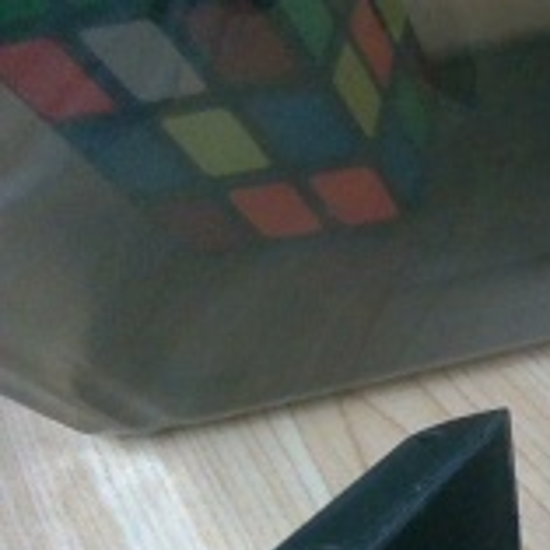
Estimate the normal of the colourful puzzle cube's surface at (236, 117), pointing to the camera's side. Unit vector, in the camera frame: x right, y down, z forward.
x=-0.10, y=0.72, z=-0.69

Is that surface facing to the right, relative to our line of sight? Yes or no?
no

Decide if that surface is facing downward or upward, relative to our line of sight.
down

